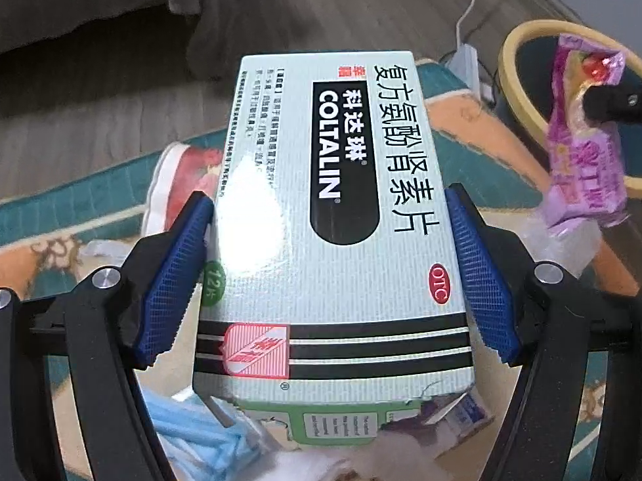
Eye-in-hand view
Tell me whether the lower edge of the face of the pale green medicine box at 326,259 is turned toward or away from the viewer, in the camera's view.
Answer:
toward the viewer
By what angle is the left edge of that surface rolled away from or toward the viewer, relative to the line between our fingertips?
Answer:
away from the viewer by 3 degrees
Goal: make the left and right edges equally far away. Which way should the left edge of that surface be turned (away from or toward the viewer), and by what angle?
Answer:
turn it toward the viewer by 3 degrees
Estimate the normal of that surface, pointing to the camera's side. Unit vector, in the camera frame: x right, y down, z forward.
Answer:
[-0.06, -0.42, -0.91]
